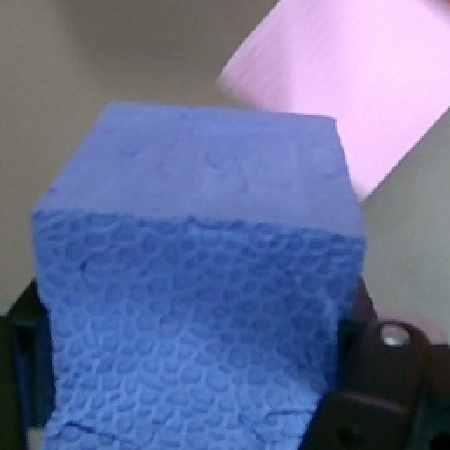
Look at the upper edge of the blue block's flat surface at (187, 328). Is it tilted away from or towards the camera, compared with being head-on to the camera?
towards

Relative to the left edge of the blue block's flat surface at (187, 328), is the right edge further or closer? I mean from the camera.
closer

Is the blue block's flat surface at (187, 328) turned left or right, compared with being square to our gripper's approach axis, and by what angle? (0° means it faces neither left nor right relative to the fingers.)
4° left

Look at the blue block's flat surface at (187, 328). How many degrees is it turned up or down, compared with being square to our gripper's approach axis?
8° down

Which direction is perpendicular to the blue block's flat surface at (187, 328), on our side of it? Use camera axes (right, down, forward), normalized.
x=-0.10, y=0.47, z=-0.87

